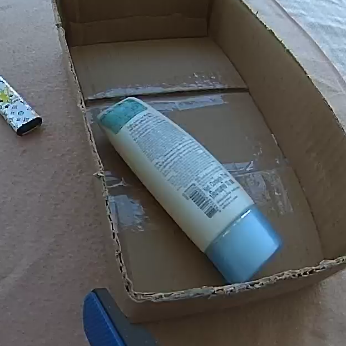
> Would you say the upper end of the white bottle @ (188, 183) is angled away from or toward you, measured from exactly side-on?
away
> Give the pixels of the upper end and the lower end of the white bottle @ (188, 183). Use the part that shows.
(108, 105) and (259, 269)
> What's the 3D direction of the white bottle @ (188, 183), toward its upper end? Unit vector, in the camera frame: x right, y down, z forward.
[-0.66, -0.66, 0.36]
